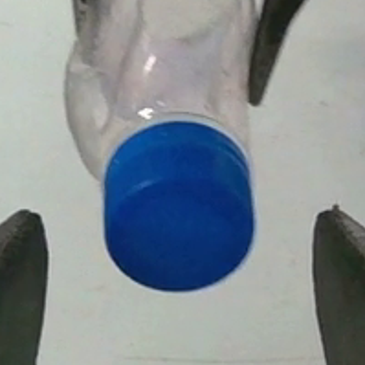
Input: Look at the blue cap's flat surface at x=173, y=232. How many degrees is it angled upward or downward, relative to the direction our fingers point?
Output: 27 deg up
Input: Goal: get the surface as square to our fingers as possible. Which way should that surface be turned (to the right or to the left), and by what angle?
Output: Turn it 2 deg left
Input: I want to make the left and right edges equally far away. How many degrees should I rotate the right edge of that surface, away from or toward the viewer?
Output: Turn it 1 deg toward the viewer
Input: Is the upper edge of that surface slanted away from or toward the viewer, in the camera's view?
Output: Toward
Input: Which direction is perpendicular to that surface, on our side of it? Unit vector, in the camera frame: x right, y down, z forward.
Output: x=0.02, y=0.45, z=-0.89
